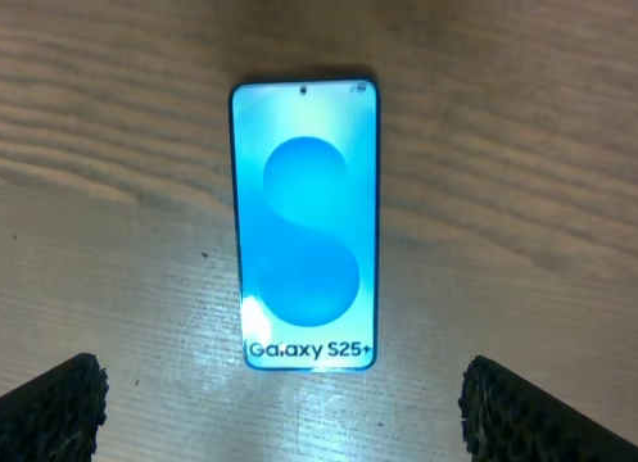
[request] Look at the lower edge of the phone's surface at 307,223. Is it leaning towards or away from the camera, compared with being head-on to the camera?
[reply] Away from the camera
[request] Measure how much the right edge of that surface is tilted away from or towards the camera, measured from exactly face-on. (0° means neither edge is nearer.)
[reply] 0°
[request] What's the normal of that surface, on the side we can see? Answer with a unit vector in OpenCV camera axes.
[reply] (0.03, 0.22, -0.97)
